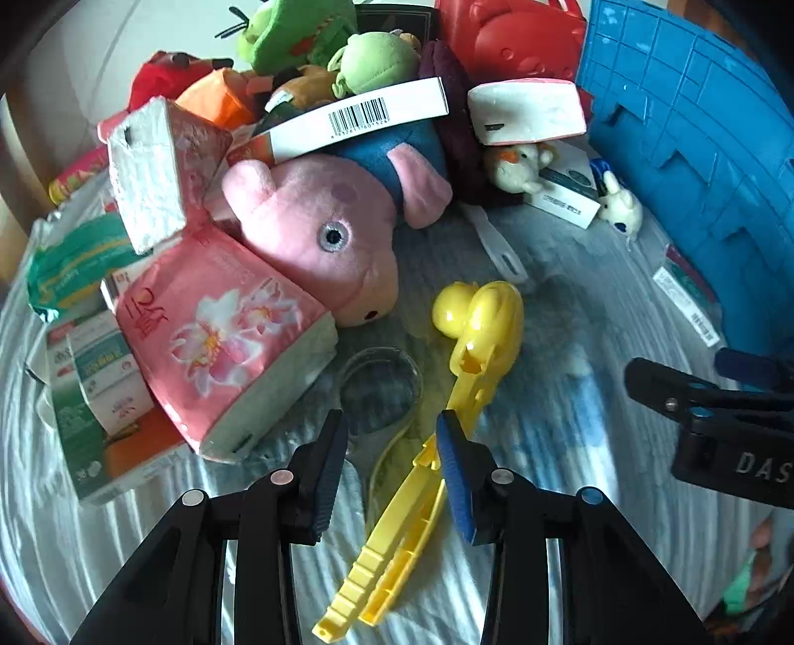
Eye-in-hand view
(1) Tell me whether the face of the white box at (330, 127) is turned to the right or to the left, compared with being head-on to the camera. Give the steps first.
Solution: Normal (right, down, forward): (-0.07, 0.60, -0.80)
Result: To the left
